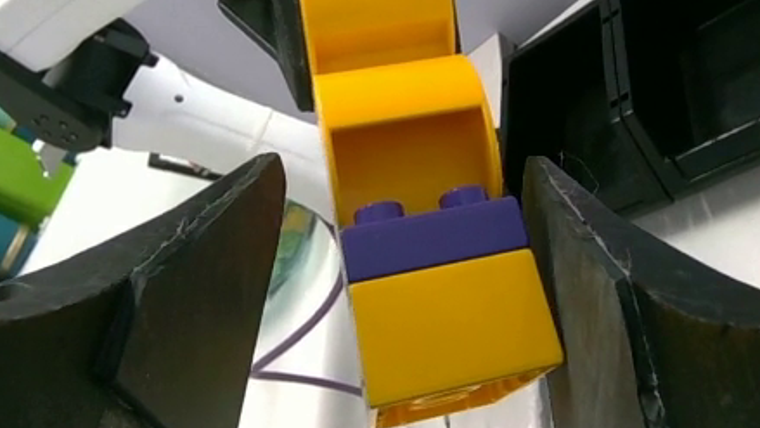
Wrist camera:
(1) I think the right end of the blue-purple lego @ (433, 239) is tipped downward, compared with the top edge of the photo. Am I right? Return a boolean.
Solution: False
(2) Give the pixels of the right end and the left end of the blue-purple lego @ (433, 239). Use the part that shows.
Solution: (523, 220) and (343, 259)
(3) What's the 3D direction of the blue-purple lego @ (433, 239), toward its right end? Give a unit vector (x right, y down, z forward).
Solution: x=0.98, y=-0.20, z=0.01
